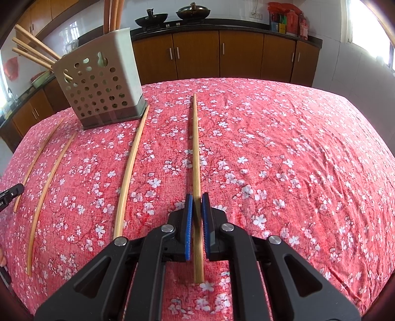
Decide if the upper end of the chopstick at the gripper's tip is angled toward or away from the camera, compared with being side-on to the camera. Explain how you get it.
Ends: upper (194, 93); lower (199, 283)
Axis, lower to upper (right, down, forward): x=-0.02, y=-0.76, z=0.65
Result: Away
